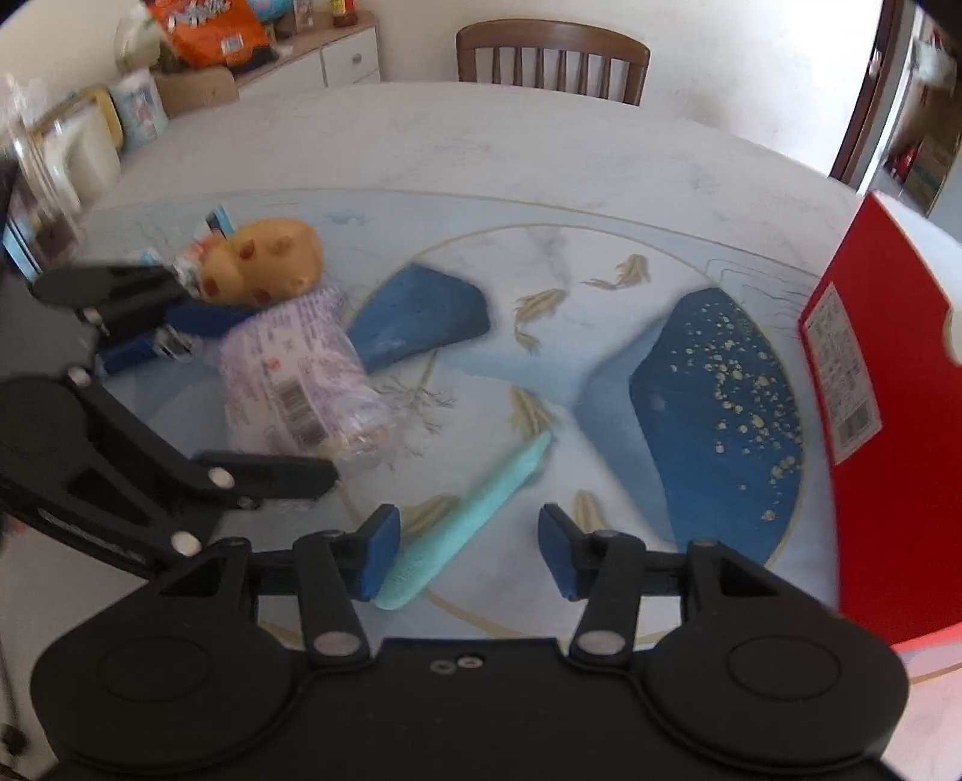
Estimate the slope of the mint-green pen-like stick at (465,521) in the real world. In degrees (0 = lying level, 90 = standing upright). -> 4 deg
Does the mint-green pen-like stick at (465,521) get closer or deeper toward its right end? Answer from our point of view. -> deeper
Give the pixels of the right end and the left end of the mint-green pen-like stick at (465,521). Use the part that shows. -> (551,433) and (377,605)
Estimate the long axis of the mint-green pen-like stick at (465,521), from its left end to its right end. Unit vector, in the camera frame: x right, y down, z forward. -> (0.66, -0.57, 0.49)
